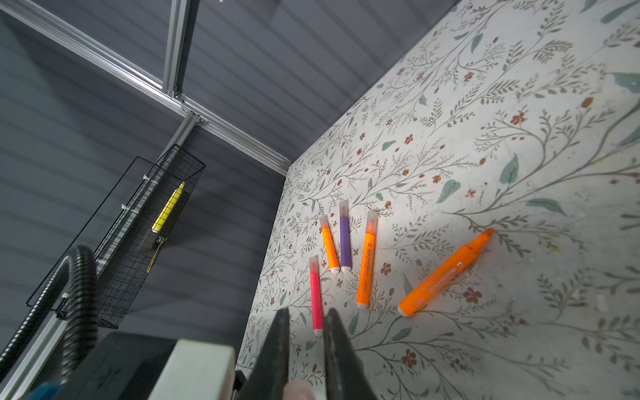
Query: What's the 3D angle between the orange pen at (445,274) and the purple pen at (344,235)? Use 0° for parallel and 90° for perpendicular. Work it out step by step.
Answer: Ends: right (494,230); left (400,314)
Axis, left to right (right, down, forward): x=0.60, y=-0.74, z=-0.30
Other ends: upper (343,200); lower (346,272)
Other axis, lower to upper: x=0.03, y=-0.76, z=0.65
Result: 67 degrees
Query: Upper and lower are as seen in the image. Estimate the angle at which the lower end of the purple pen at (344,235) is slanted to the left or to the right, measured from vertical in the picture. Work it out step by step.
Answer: Ends: lower (346,272); upper (343,200)
Result: 3 degrees right
